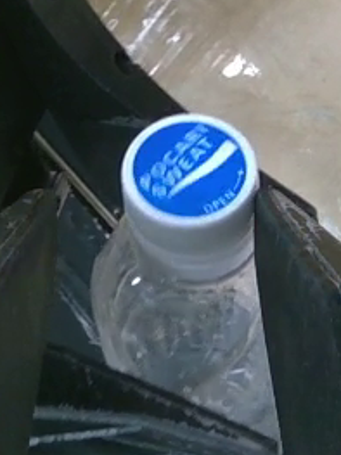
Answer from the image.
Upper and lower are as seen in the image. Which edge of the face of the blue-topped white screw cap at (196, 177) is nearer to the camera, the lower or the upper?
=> Lower.
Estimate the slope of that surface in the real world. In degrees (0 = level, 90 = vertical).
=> 43 deg.
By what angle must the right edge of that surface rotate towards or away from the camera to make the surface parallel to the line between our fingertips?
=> Turn it 7 deg away from the camera.
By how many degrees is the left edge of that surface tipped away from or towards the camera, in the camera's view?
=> 5 deg away.
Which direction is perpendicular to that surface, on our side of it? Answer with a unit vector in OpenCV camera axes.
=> x=-0.10, y=-0.46, z=-0.88
